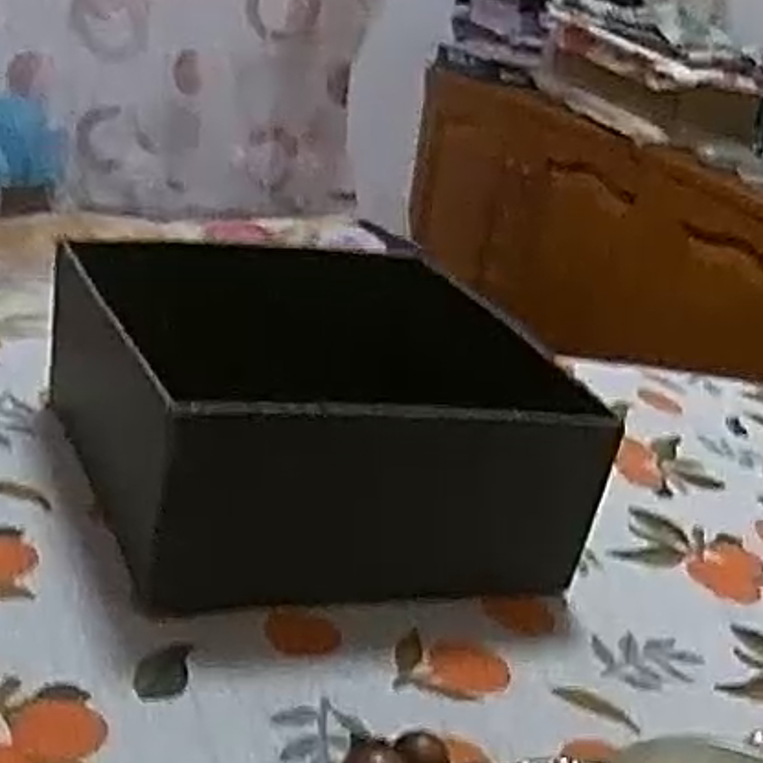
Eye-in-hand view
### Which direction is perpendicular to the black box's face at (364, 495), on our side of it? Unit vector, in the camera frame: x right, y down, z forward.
(0.41, 0.44, -0.80)

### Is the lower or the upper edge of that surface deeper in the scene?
Lower.

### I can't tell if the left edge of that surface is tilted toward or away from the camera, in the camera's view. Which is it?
Toward.

